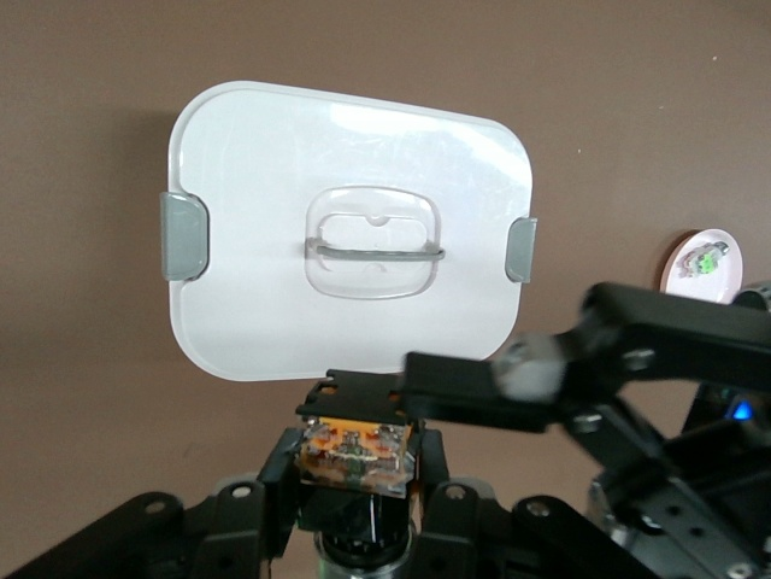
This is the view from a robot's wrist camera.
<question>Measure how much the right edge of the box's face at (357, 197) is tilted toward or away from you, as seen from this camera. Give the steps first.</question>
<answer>Normal (right, down, forward): (0.36, 0.18, -0.92)
Result: 18° away</answer>
